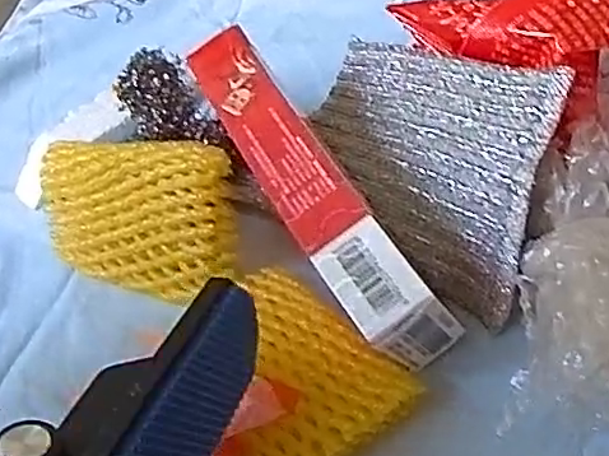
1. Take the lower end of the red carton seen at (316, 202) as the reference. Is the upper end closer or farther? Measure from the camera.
Farther
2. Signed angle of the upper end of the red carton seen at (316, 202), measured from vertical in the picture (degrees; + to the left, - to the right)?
34
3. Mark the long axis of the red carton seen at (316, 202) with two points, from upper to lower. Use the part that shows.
(212, 38) and (430, 361)
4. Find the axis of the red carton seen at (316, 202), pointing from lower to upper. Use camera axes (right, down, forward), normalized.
[-0.46, -0.71, 0.53]
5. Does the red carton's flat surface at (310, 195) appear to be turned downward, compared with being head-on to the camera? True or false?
False
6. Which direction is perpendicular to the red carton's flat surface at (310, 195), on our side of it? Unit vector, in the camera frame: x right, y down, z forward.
[-0.36, -0.40, -0.84]
